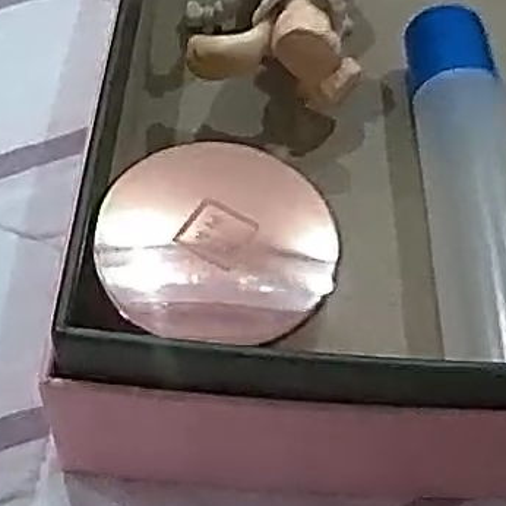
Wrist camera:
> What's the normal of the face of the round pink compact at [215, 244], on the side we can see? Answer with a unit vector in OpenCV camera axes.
x=0.09, y=-0.54, z=-0.84
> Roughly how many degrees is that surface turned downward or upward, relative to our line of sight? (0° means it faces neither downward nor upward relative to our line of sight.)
33° up
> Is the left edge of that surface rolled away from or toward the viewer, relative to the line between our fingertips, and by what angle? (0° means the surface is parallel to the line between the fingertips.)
2° toward
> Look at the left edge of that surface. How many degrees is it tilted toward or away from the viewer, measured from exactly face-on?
4° toward
